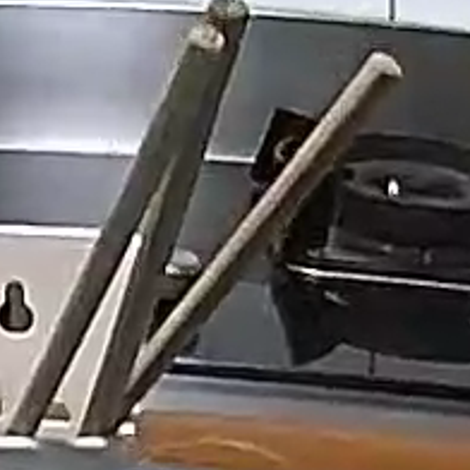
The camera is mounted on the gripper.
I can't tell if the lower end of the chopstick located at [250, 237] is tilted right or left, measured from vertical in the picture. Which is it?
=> left
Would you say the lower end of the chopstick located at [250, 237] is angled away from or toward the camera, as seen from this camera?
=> away from the camera
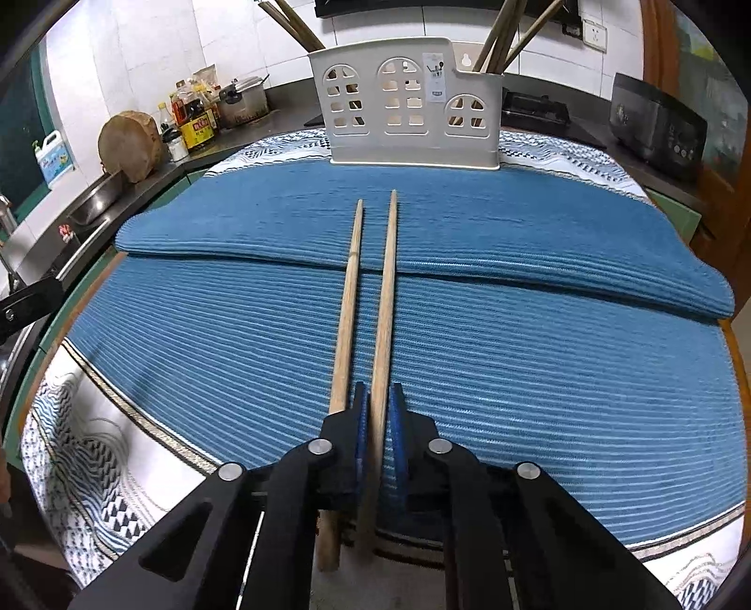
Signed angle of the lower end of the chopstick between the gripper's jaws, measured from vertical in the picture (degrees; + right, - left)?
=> -5
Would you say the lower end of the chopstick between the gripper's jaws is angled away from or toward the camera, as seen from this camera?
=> toward the camera
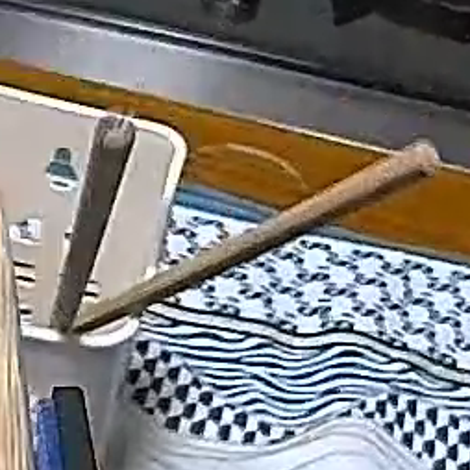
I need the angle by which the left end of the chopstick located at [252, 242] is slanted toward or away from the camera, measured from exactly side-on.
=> away from the camera by 46 degrees
